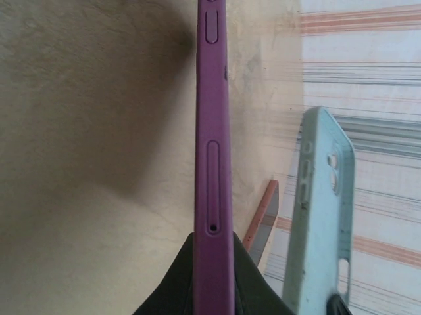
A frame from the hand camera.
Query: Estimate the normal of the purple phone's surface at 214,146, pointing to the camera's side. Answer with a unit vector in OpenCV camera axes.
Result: [0.08, -0.29, -0.95]
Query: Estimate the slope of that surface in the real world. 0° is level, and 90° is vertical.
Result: 65°
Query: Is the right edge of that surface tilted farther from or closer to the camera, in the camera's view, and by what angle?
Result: Farther by 5°
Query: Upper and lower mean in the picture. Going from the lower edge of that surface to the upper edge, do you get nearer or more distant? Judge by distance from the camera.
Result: More distant
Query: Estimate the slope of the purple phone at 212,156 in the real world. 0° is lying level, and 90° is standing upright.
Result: 17°
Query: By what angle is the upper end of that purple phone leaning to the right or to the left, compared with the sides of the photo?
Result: Left by 1°
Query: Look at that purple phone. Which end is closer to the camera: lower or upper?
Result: Lower
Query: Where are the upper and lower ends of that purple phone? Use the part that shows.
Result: 210,0 and 214,314
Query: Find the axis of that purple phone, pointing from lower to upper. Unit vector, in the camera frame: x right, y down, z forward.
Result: [-0.01, -0.96, 0.29]
